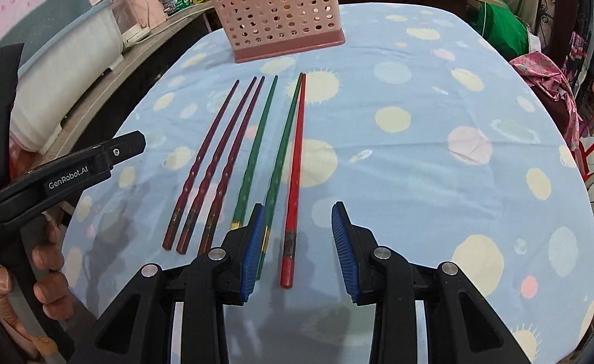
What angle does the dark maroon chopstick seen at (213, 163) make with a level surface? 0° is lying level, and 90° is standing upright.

0 degrees

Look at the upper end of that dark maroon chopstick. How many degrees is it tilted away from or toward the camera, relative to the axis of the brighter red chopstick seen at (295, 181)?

toward the camera by 4 degrees

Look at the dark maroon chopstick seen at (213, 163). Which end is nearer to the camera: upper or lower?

the lower end

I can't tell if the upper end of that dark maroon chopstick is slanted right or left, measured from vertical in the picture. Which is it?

right

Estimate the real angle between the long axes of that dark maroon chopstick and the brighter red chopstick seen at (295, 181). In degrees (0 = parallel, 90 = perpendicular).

6 degrees

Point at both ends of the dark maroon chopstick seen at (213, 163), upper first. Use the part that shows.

(255, 77) and (180, 253)

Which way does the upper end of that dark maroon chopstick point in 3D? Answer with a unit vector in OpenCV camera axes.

(0.16, -0.85, 0.50)

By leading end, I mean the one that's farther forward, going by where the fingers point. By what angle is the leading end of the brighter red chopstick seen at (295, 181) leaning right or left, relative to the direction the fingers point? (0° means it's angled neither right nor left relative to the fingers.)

right by 5 degrees

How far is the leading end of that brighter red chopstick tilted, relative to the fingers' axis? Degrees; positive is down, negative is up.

-36

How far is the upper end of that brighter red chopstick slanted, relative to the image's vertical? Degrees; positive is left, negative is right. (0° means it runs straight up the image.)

-5

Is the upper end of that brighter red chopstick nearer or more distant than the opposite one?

more distant

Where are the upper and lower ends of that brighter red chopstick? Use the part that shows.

(304, 74) and (285, 288)

